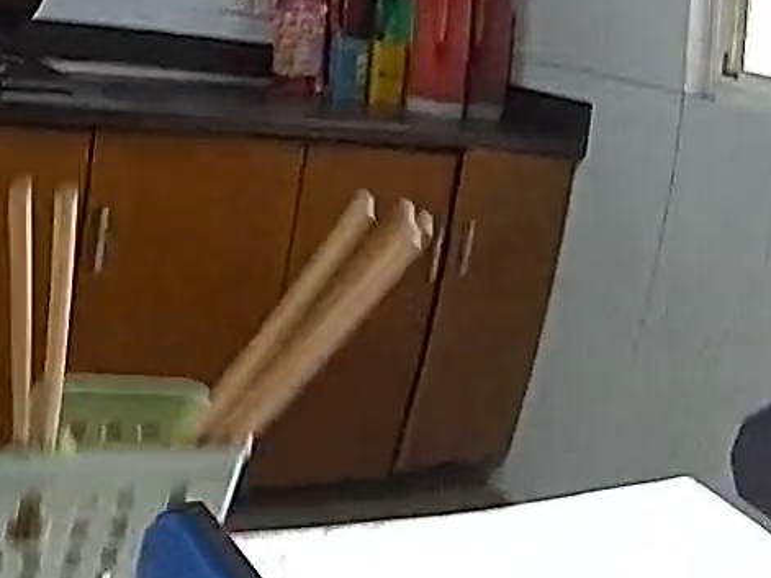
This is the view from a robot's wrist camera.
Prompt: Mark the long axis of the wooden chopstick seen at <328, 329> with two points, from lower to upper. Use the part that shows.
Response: <229, 442> and <422, 211>

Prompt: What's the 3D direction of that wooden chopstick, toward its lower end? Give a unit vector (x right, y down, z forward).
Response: x=-0.66, y=0.75, z=0.07

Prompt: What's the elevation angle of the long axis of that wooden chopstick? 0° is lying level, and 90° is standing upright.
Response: 61°

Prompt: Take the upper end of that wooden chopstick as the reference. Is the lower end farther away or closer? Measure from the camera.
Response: farther away

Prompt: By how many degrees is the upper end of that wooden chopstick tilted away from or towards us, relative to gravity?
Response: away from us by 7°

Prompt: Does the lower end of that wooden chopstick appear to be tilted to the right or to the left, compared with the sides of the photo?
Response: to the left

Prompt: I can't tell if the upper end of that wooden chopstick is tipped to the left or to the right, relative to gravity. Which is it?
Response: to the right

